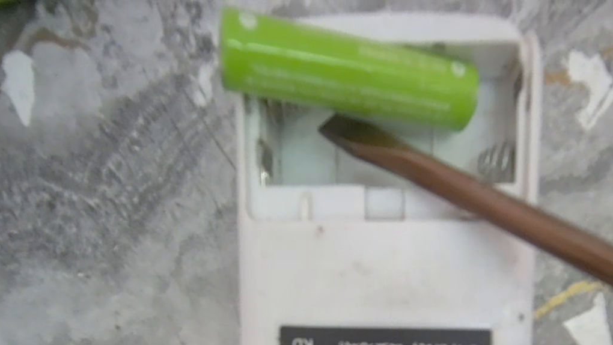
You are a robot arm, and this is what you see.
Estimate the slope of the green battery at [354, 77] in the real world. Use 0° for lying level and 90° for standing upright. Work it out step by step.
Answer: Ends: right [476, 102]; left [220, 49]
Axis, left to right (right, down, forward): (0.99, 0.10, -0.01)
Up: (-0.17, -0.29, -0.94)
Result: 11°
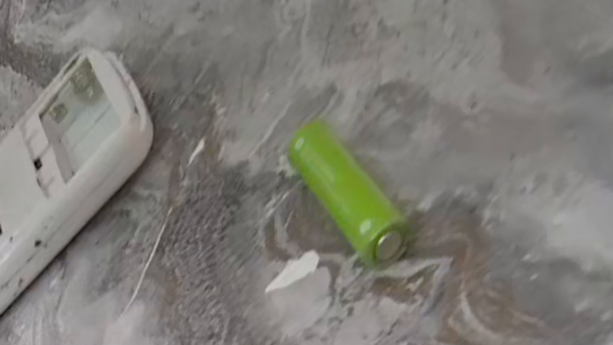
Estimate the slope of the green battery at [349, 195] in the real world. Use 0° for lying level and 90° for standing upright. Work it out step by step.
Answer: Ends: lower [400, 256]; upper [296, 132]
Axis, upper to lower (right, down, forward): (0.44, 0.47, -0.76)
Up: (-0.43, -0.64, -0.63)
Result: 1°
